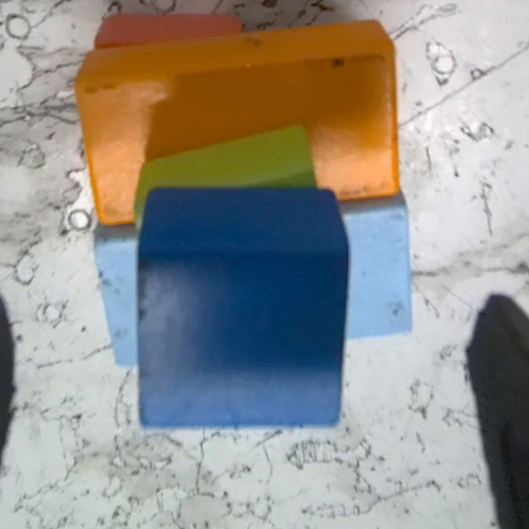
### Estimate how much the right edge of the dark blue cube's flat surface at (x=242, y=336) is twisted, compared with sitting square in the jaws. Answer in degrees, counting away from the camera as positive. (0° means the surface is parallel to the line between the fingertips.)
1

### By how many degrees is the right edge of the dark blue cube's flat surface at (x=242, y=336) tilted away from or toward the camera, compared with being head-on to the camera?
Away by 3°.

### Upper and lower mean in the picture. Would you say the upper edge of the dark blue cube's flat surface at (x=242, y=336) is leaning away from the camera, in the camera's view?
No.

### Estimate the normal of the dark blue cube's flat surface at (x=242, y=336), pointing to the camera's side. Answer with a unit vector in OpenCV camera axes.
[0.07, 0.57, -0.82]

